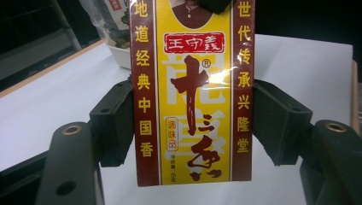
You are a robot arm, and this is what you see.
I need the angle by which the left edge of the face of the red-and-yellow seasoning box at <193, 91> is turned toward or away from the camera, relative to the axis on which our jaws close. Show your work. Normal (right, down, forward): (0.06, 0.05, -1.00)
Line between the fingertips: (1.00, 0.01, 0.00)
Result: Toward by 4°.
